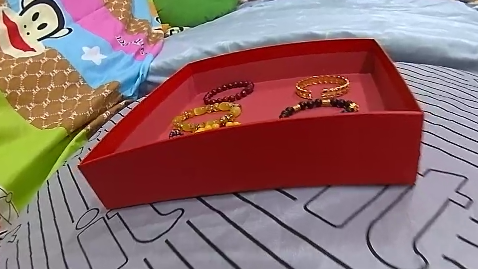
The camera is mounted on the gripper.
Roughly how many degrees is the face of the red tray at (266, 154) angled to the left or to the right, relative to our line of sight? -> 10 degrees to the left
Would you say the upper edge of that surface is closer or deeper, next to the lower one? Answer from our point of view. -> Closer
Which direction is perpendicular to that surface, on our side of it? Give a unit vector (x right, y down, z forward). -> x=-0.21, y=0.52, z=-0.83
